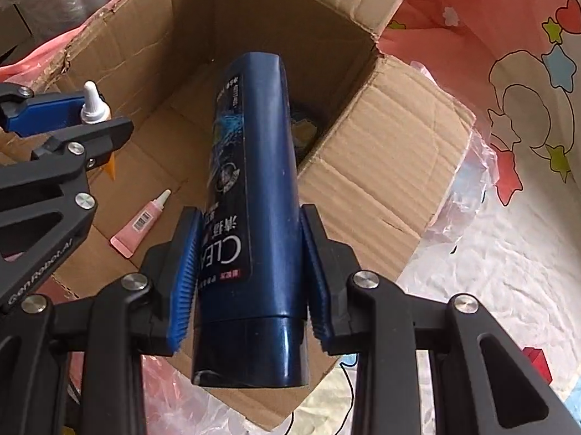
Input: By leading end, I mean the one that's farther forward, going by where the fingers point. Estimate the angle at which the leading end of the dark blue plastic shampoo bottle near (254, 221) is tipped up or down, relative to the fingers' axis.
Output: 33° up
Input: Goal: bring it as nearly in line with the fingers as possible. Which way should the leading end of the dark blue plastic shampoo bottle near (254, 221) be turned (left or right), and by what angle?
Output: 0°
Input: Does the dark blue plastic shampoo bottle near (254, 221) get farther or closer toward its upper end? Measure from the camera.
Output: Farther
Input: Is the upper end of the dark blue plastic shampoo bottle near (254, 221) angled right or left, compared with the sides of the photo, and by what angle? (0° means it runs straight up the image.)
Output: 1° left
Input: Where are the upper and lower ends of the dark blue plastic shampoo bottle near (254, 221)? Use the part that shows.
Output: (251, 52) and (255, 389)
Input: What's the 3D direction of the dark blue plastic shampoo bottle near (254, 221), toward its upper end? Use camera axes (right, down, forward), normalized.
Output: x=-0.07, y=-0.89, z=0.46
